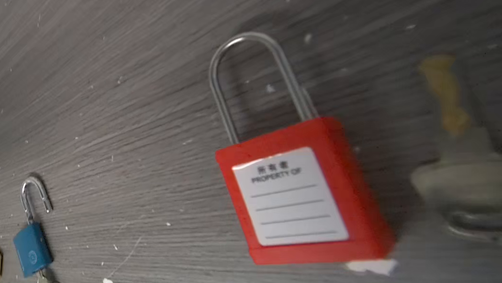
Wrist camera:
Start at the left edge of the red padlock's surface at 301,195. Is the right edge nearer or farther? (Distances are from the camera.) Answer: nearer
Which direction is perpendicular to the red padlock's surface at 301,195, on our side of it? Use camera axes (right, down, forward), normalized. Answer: x=-0.38, y=0.05, z=-0.92
